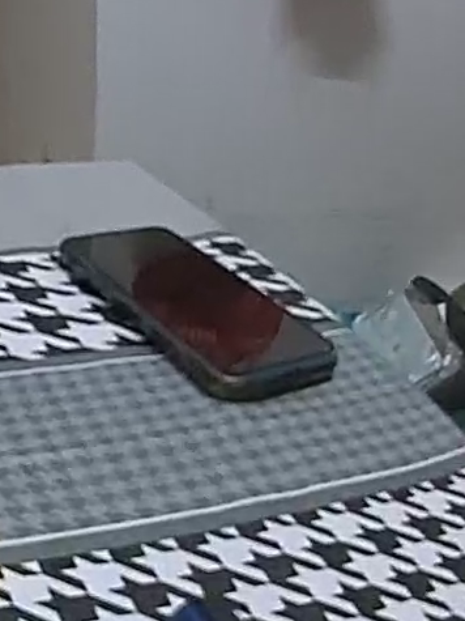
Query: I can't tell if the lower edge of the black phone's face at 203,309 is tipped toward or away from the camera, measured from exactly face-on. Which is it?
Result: toward
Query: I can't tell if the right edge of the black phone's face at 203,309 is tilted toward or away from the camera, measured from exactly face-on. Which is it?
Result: away
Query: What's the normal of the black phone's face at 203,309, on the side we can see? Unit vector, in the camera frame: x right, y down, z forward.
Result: x=0.17, y=-0.88, z=-0.44
